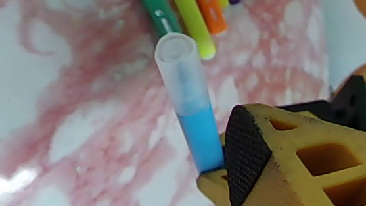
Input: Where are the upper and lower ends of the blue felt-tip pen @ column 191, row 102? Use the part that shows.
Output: column 169, row 33 and column 212, row 170
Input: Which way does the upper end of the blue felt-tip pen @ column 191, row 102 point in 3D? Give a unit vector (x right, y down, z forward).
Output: x=-0.21, y=-0.63, z=-0.75
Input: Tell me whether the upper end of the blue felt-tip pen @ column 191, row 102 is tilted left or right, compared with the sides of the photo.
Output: left
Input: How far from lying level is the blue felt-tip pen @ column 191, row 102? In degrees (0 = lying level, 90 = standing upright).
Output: 10°
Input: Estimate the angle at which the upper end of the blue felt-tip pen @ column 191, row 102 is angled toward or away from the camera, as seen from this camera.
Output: 50° toward
